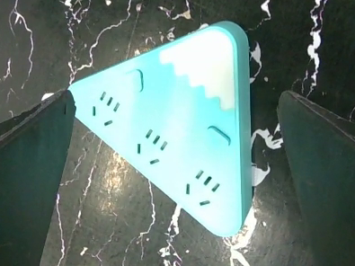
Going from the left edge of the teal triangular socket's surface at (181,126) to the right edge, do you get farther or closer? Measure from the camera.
closer
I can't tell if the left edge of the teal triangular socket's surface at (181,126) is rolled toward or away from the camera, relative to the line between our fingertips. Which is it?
away from the camera
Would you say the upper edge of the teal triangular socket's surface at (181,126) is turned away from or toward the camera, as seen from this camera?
toward the camera
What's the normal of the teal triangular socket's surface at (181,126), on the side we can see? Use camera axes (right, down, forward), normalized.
[-0.38, 0.32, -0.87]
